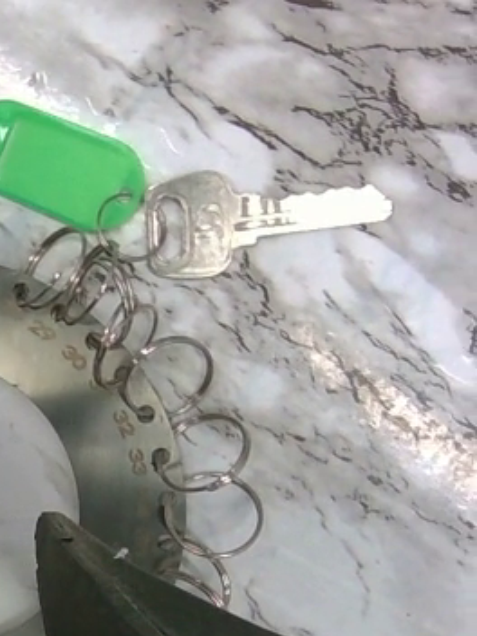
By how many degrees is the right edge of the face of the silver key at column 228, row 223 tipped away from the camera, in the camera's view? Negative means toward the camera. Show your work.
Normal (right, down, forward): [0.10, 0.01, -1.00]
Result: 5

